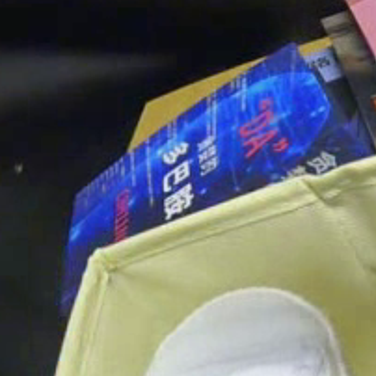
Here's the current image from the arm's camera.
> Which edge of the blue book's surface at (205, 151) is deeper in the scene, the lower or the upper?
Upper
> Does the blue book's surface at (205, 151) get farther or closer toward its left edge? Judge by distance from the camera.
Farther
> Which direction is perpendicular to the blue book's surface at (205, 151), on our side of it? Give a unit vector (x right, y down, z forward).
x=-0.67, y=-0.56, z=-0.48
